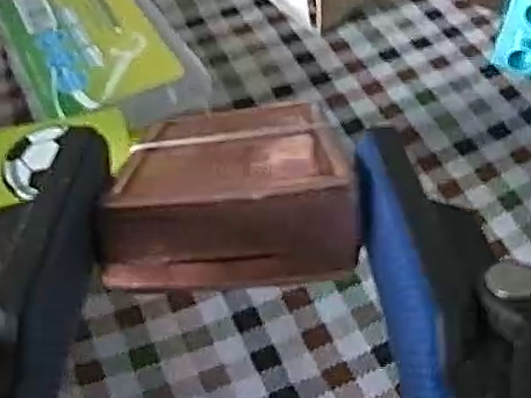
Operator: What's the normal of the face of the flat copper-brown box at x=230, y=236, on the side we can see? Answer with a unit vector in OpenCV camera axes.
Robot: x=0.05, y=0.44, z=-0.90
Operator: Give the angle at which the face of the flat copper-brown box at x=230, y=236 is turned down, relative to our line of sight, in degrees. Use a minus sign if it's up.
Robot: 29
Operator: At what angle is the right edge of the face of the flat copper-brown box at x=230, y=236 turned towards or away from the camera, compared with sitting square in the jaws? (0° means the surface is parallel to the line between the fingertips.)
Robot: 0°
